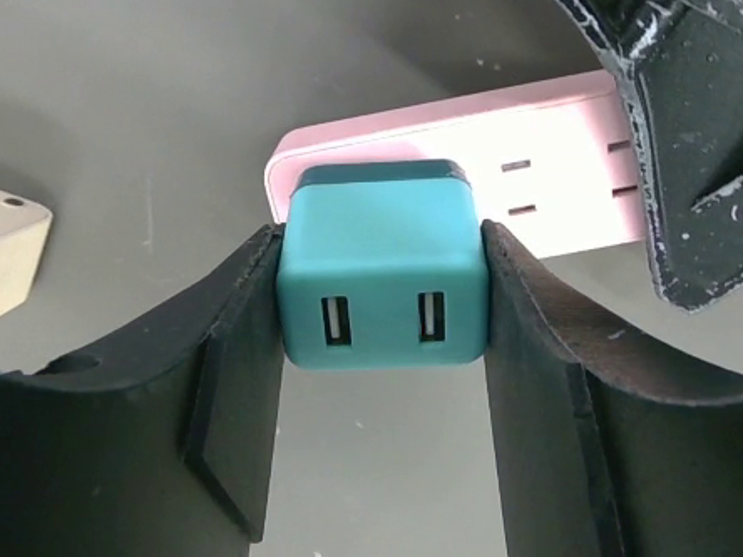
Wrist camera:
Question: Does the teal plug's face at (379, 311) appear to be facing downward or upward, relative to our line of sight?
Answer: Down

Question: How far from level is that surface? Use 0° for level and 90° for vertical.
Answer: 13°

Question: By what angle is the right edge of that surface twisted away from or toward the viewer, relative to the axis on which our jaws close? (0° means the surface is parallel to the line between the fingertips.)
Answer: 0°

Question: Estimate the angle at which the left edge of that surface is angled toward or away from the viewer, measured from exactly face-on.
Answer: Away by 2°

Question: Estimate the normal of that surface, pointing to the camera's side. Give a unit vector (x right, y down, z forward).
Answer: [-0.04, 0.47, -0.88]

